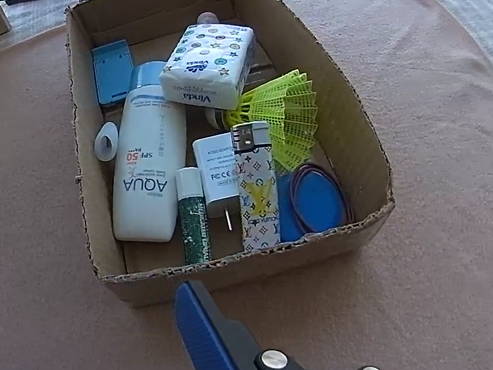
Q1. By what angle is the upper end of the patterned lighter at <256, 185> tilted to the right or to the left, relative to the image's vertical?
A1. Left by 7 degrees

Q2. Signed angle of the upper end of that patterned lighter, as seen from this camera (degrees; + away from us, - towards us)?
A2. -1

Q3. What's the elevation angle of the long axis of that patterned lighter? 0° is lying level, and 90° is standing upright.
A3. 30 degrees

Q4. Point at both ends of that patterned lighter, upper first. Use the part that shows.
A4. <247, 122> and <262, 249>

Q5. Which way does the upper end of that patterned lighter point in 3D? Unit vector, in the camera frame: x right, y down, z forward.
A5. x=-0.13, y=-0.99, z=-0.01

